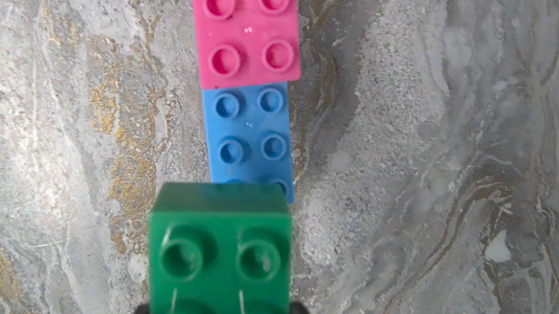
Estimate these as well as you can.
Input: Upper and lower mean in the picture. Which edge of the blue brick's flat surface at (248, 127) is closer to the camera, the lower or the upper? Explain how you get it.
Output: Normal (right, down, forward): x=0.20, y=0.29, z=-0.94
Result: upper
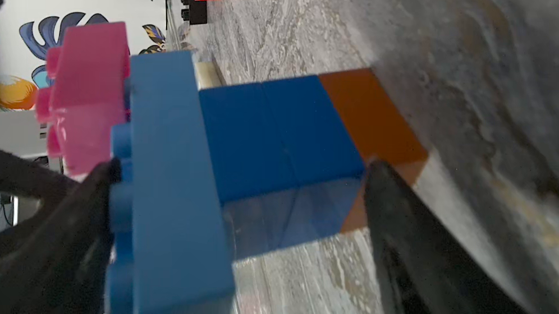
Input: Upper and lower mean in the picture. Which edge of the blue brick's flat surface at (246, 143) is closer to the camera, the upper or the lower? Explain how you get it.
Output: Normal (right, down, forward): x=0.15, y=-0.57, z=-0.81
Result: lower
